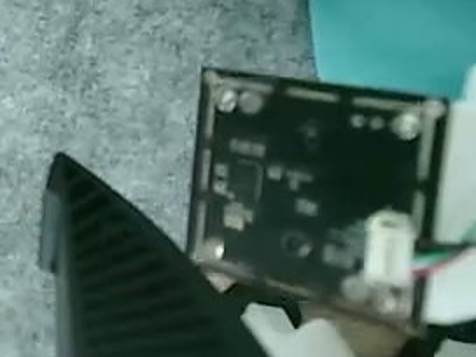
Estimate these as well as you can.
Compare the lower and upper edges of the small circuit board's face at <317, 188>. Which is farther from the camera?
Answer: lower
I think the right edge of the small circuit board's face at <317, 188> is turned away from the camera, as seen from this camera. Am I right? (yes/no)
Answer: no
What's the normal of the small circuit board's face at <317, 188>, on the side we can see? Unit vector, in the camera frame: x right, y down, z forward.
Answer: [-0.37, 0.20, -0.91]
